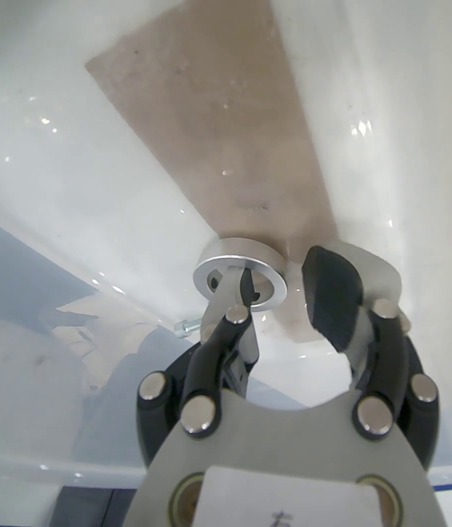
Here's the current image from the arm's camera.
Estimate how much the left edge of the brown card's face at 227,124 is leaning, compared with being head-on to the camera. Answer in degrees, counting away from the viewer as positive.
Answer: 10
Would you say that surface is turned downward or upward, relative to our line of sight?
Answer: Down.
